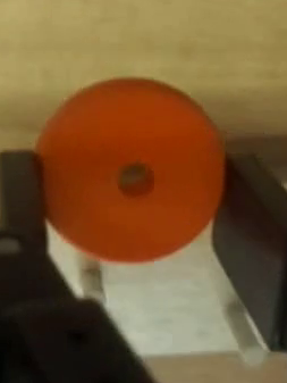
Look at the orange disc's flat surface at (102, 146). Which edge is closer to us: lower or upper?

upper

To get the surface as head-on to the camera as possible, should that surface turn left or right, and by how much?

turn it 3° left

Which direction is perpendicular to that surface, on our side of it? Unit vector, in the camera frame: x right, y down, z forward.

(0.10, 0.27, -0.96)

